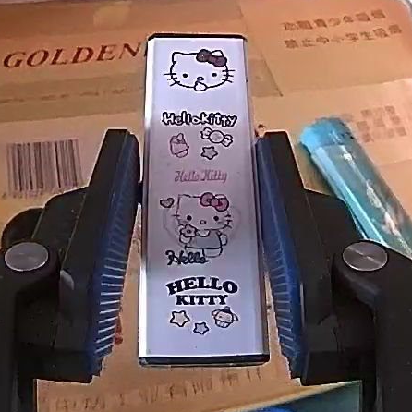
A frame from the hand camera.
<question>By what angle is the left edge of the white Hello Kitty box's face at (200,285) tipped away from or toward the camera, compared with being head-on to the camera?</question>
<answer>toward the camera by 2 degrees</answer>
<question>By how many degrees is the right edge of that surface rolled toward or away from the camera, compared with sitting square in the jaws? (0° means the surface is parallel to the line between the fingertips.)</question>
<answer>away from the camera by 1 degree</answer>
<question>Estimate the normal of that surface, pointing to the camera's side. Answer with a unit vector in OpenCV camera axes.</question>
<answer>x=0.04, y=-0.25, z=-0.97</answer>
